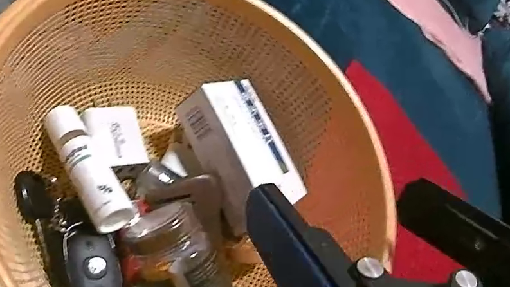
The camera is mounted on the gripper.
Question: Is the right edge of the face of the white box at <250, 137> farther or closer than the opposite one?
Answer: Farther.

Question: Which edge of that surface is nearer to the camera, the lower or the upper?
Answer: Lower.

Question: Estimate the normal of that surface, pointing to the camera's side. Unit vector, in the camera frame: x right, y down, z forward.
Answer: (0.74, -0.44, -0.52)

